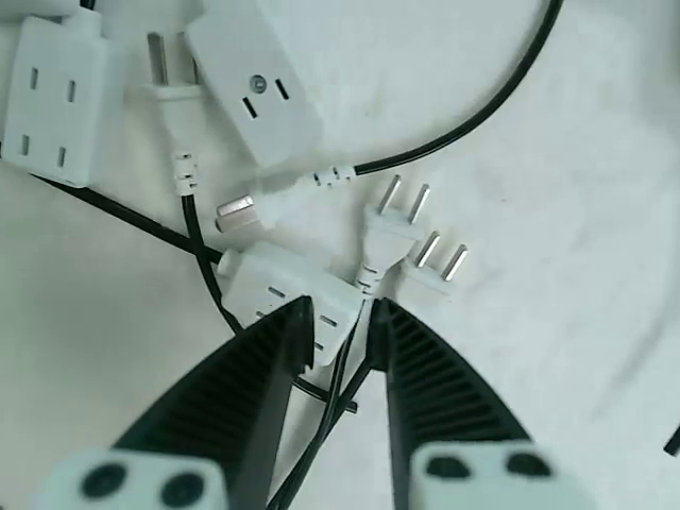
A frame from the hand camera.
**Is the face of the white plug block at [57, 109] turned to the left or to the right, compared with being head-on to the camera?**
left

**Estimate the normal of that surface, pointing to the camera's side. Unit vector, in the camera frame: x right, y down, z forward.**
(-0.09, 0.30, -0.95)

